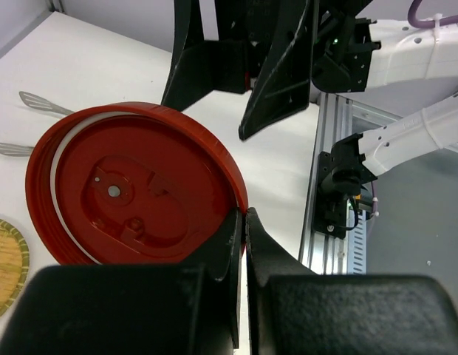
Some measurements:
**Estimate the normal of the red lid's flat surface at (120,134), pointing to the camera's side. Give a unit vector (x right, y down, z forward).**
[-0.17, 0.37, -0.91]

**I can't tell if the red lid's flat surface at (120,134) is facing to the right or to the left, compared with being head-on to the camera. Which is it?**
Left.

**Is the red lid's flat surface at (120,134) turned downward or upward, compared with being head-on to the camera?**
Down.

